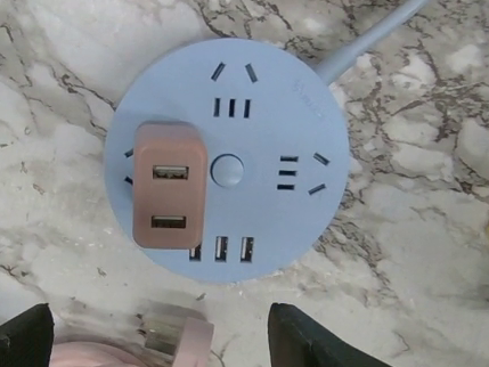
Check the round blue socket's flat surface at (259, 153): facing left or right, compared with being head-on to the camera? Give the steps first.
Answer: Normal (right, down, forward): [0.15, 0.25, -0.96]
Result: right
